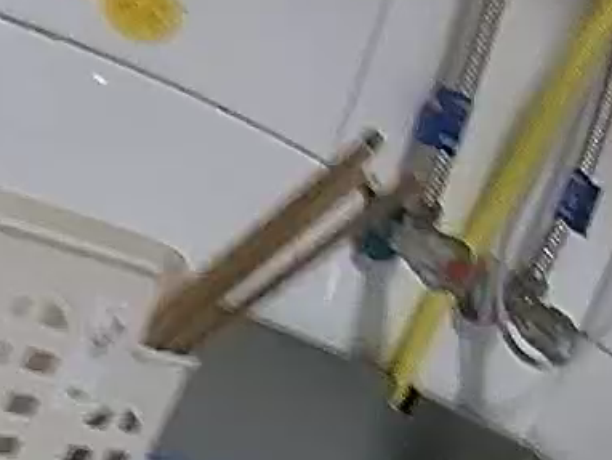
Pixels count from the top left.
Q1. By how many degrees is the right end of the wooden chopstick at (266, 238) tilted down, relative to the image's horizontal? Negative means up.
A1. -39

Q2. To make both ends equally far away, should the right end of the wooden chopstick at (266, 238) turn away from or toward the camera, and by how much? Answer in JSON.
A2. {"turn": "away", "degrees": 22}

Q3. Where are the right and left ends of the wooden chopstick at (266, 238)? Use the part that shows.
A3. (385, 141) and (145, 338)

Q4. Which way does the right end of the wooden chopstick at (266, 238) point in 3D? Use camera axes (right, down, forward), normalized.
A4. [0.74, -0.59, -0.32]

